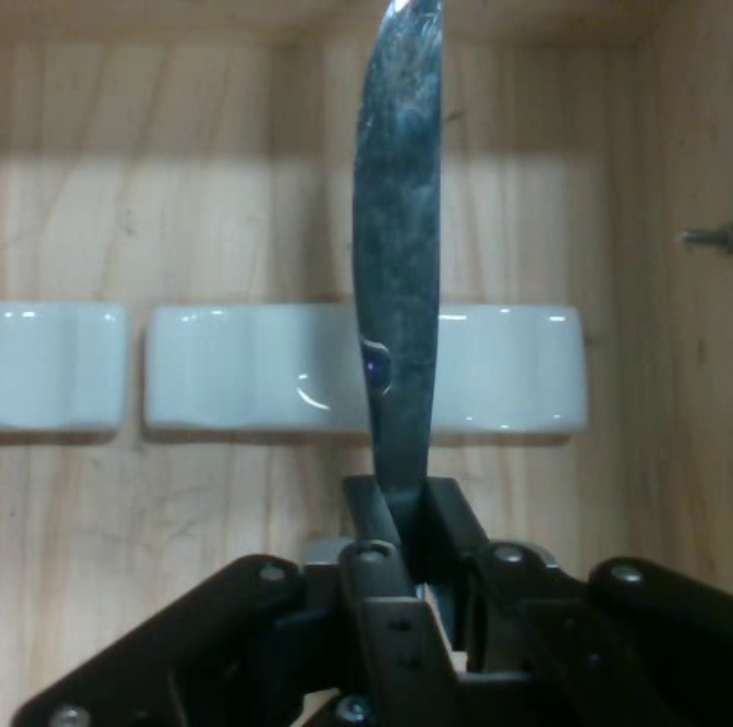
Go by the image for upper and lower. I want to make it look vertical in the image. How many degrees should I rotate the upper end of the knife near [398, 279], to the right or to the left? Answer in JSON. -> {"turn": "right", "degrees": 1}
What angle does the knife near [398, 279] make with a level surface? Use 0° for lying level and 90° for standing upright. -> 18 degrees.
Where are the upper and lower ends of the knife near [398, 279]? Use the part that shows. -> [396, 0] and [401, 541]
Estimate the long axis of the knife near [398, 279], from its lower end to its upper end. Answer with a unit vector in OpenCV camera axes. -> [-0.02, -0.99, -0.15]
